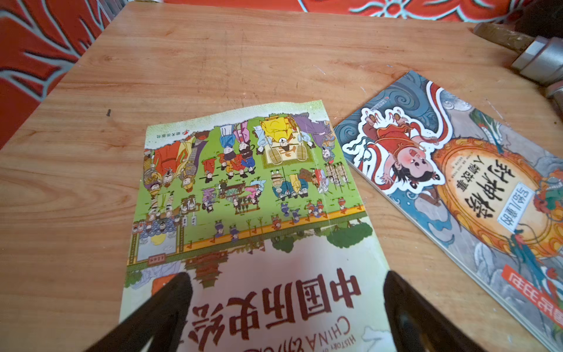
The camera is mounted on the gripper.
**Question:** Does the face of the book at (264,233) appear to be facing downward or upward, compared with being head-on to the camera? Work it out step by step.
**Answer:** Normal (right, down, forward): [0.00, -0.46, -0.89]
Result: up

